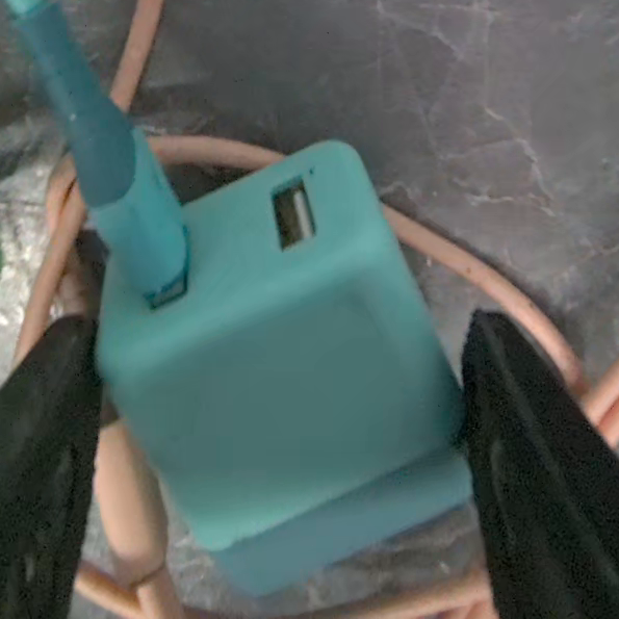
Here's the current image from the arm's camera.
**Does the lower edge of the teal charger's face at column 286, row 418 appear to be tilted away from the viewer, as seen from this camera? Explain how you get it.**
Normal (right, down, forward): (0.10, 0.63, -0.77)
Result: yes

